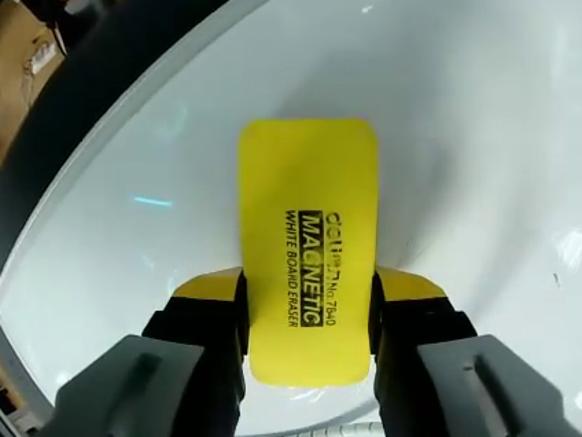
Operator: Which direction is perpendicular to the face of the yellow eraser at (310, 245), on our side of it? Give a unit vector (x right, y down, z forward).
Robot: x=-0.07, y=0.16, z=-0.98
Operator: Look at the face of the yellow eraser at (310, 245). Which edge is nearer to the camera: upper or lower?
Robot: The upper edge
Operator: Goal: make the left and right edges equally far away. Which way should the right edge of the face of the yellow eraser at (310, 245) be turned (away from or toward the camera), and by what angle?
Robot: 0 deg
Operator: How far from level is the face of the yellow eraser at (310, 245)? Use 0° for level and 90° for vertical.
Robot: 4 deg
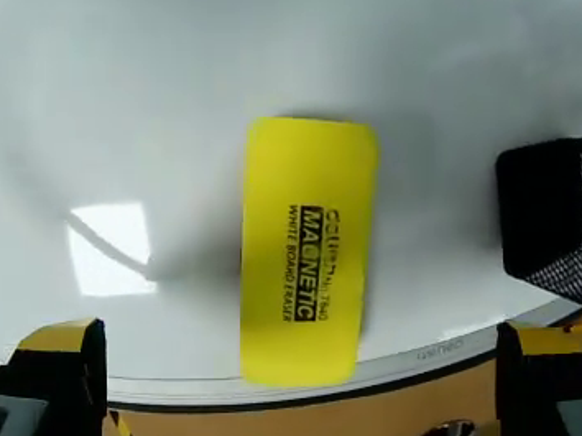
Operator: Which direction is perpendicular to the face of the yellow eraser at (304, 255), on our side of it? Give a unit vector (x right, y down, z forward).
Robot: x=0.09, y=0.13, z=-0.99
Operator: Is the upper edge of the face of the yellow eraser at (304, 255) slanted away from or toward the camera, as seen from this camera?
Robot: Toward the camera
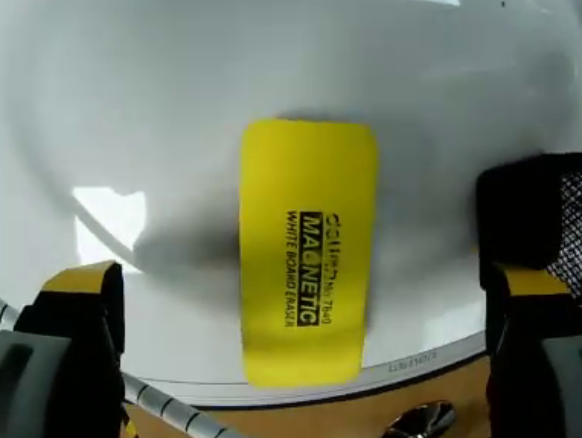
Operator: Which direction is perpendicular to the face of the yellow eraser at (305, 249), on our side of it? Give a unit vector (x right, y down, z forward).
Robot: x=0.11, y=0.18, z=-0.98
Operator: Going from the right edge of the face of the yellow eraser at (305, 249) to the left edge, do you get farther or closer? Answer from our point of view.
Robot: Closer
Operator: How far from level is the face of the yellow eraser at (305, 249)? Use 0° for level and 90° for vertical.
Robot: 0 deg
